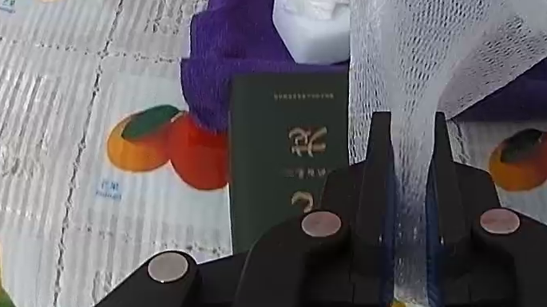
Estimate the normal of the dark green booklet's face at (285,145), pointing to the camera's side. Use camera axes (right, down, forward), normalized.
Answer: x=-0.03, y=-0.36, z=-0.93
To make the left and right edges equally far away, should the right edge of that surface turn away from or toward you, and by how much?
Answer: turn it away from me by 1°
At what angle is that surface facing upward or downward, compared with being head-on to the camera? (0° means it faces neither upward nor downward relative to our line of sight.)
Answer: up by 22°
